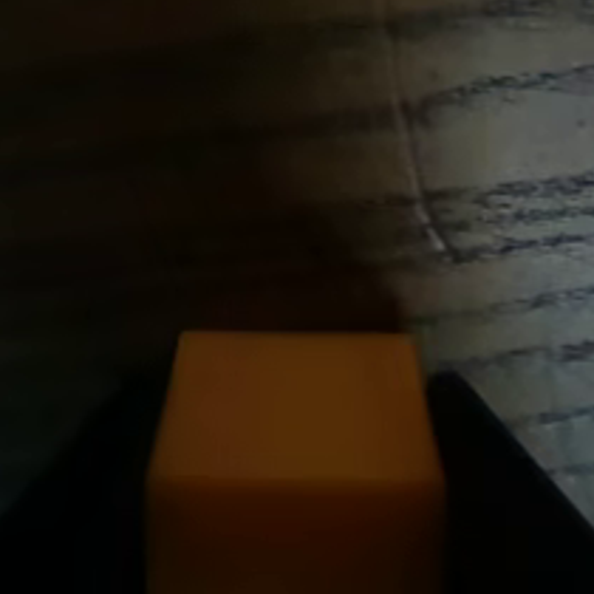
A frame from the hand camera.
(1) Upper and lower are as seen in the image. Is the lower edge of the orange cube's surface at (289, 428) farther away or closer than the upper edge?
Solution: Closer
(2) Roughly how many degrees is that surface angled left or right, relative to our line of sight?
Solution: Right by 3 degrees
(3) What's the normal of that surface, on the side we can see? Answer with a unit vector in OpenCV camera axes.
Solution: x=0.04, y=-0.85, z=-0.52
